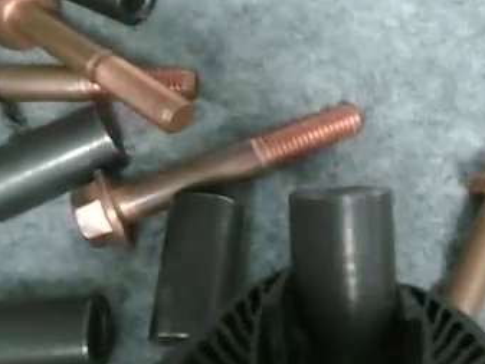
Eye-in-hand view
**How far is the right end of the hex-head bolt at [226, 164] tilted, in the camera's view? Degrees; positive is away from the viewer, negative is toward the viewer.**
4

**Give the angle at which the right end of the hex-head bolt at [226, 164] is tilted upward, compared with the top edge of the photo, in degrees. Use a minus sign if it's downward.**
21

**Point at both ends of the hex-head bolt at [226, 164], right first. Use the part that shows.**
[360, 112] and [76, 222]

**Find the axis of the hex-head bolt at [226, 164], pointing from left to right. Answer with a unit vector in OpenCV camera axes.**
x=0.92, y=-0.38, z=0.08

